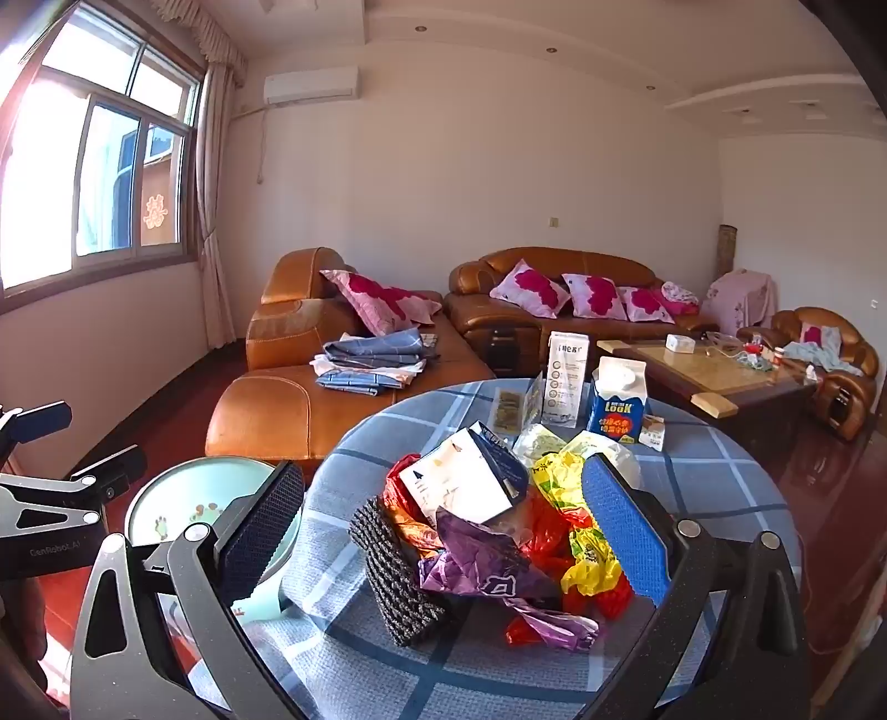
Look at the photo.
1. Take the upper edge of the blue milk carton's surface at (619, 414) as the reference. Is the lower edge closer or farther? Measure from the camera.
Farther
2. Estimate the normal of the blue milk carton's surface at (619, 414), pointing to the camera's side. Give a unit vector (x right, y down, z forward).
x=-0.25, y=0.31, z=-0.92
